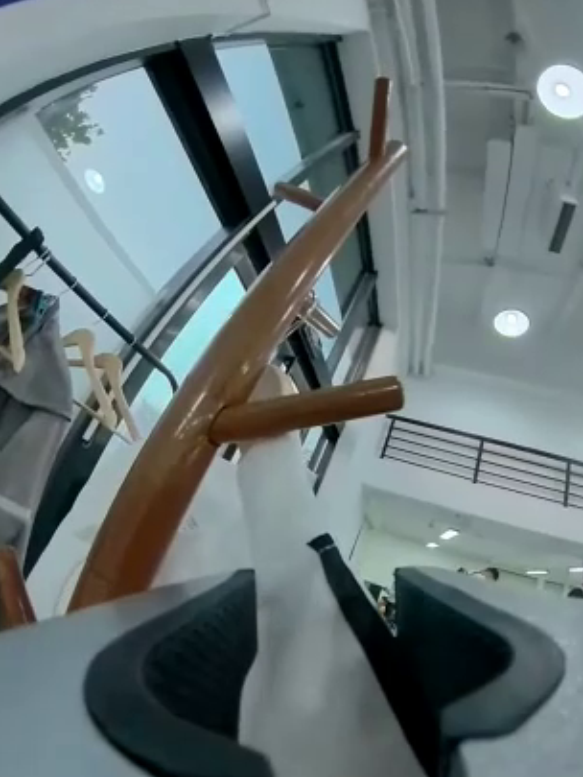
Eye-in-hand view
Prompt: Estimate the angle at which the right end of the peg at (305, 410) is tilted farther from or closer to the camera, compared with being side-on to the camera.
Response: closer by 7°

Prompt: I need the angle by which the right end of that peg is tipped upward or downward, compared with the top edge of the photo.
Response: up by 11°

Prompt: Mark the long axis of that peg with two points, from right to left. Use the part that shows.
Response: (403, 392) and (207, 429)

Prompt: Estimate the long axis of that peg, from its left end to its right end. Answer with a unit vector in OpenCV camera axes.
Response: [0.97, -0.19, -0.14]

